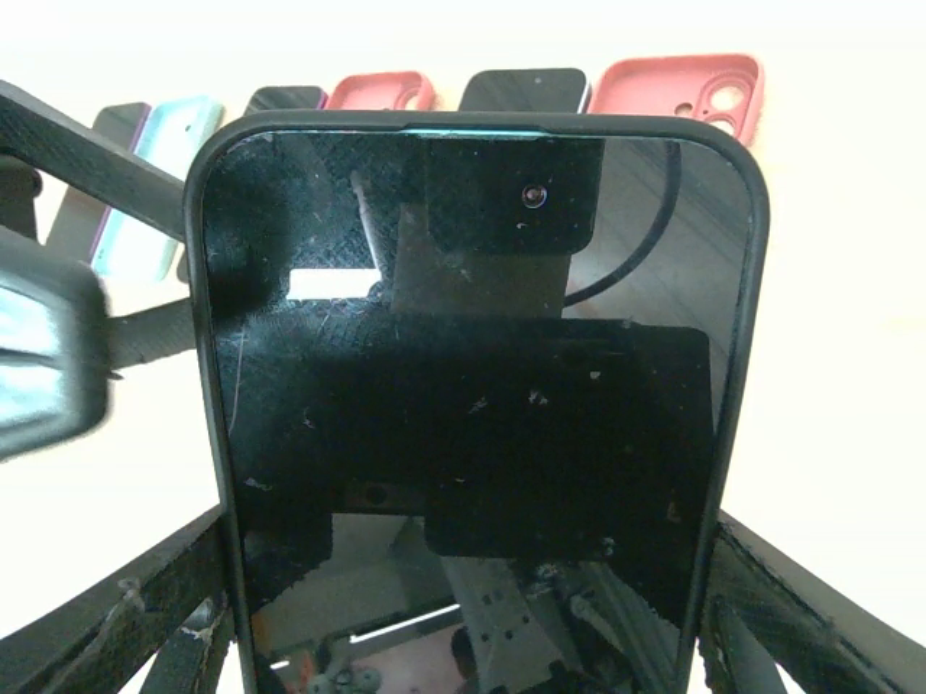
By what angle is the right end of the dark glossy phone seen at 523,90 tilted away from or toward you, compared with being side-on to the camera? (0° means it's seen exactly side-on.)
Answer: 26° toward
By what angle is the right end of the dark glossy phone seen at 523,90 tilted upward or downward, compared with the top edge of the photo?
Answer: 2° up
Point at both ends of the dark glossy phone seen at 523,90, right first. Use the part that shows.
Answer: 589,88 and 458,92
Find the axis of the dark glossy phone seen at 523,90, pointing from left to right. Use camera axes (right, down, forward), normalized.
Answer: x=0.86, y=0.19, z=-0.48
